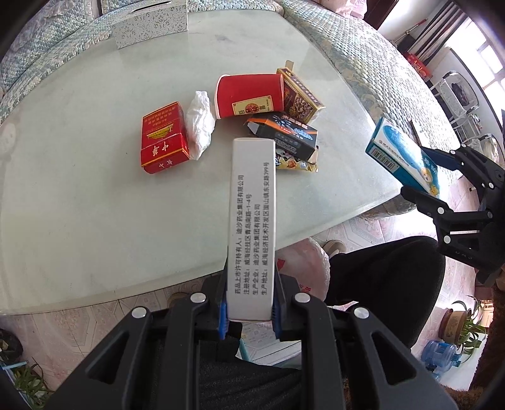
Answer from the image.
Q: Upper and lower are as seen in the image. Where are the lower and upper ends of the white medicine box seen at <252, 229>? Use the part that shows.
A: <249, 321> and <254, 137>
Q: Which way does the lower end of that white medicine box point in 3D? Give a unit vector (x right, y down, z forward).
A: x=-0.03, y=0.98, z=-0.18
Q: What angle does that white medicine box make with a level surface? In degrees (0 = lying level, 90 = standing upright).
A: 2°.
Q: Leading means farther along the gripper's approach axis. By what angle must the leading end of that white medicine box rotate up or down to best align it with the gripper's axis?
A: Turn it 66° down.
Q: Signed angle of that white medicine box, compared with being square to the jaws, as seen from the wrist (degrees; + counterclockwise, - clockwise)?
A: -2
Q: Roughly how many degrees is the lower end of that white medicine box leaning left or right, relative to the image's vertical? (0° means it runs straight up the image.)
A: 2° left.
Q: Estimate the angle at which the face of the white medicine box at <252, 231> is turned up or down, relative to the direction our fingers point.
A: 24° up.
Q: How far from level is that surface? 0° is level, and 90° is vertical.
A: 11°.
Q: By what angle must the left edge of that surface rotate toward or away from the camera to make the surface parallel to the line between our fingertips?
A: Turn it 3° toward the camera.
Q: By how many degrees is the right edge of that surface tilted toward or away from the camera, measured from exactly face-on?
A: 1° toward.
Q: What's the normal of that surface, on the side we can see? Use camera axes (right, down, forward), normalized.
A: x=-0.03, y=-0.19, z=-0.98
